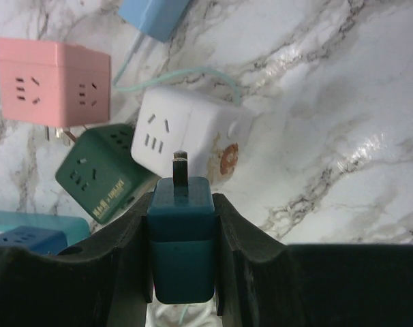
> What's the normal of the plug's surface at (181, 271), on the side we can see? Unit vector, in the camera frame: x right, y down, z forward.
x=0.06, y=0.25, z=-0.97
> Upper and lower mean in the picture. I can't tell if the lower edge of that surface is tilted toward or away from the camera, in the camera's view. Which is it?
Away.
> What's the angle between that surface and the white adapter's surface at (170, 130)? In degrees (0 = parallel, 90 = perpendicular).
30°.
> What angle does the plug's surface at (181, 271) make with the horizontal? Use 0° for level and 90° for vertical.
18°.
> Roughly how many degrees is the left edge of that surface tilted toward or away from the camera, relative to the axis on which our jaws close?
Toward by 2°.
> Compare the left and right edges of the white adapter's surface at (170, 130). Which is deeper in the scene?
Left.
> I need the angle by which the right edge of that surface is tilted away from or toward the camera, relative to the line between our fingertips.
Toward by 27°.
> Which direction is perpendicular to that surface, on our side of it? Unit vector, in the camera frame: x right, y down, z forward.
x=-0.43, y=0.11, z=-0.90
